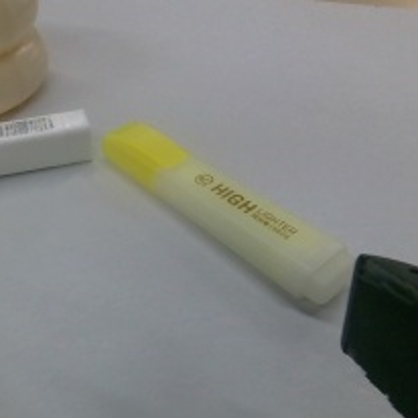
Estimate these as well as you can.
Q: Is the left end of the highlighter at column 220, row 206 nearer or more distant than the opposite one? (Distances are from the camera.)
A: more distant
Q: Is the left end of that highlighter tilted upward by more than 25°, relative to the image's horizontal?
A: yes
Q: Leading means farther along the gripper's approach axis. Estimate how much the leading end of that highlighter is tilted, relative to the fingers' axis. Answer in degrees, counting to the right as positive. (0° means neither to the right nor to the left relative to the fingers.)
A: -38
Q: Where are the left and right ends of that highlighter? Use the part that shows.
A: column 107, row 132 and column 343, row 287
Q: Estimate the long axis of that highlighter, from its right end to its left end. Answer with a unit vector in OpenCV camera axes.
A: (-0.71, -0.50, 0.50)
